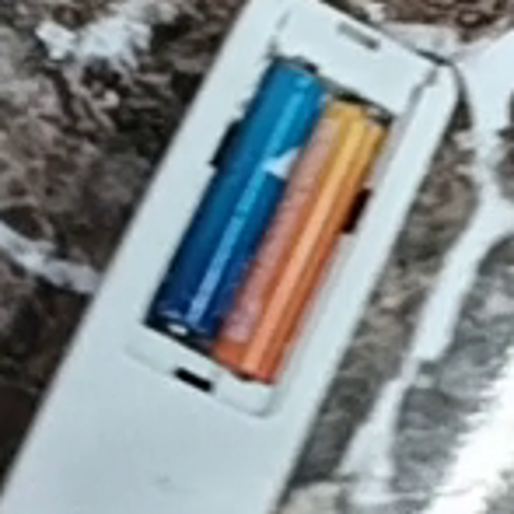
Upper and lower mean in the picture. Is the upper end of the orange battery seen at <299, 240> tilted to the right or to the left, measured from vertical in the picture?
right
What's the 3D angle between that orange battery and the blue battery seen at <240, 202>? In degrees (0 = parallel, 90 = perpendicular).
0 degrees
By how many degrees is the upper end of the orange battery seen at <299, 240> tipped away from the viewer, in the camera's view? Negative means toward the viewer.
11
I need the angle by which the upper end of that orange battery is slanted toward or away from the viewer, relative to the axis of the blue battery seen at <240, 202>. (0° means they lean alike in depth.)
0 degrees
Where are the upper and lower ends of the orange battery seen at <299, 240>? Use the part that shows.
<361, 107> and <239, 374>
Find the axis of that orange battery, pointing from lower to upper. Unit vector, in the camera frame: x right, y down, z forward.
x=0.41, y=-0.89, z=0.17
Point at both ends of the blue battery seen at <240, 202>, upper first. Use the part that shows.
<305, 69> and <177, 335>
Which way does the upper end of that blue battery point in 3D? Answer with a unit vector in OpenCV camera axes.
x=0.42, y=-0.89, z=0.17
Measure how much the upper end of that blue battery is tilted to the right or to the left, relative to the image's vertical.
right by 26 degrees
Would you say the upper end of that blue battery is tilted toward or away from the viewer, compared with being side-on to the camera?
away
